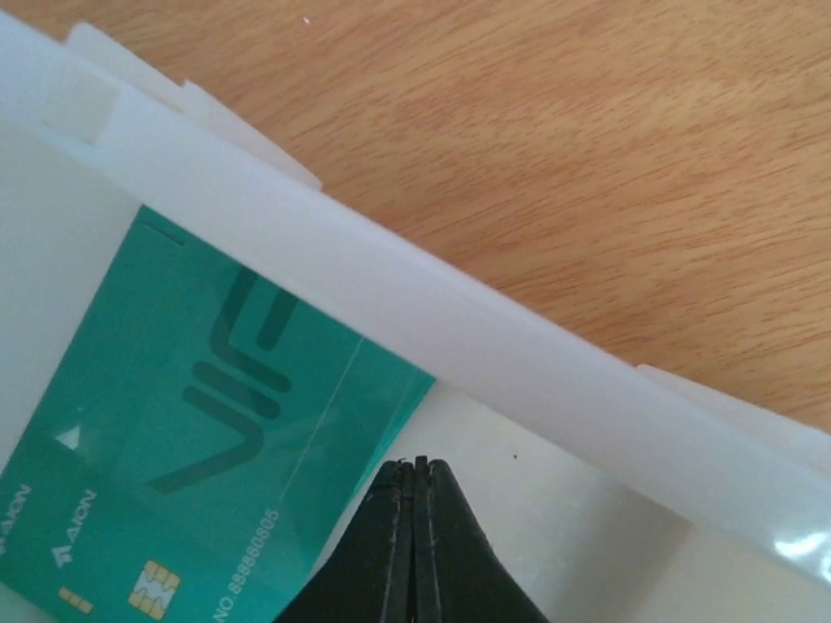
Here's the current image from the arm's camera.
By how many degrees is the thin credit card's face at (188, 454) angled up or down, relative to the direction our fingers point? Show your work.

Normal (right, down, forward): (-0.09, 0.04, -1.00)
Fingers: (0.01, -0.44, 0.90)
Result: 24° up

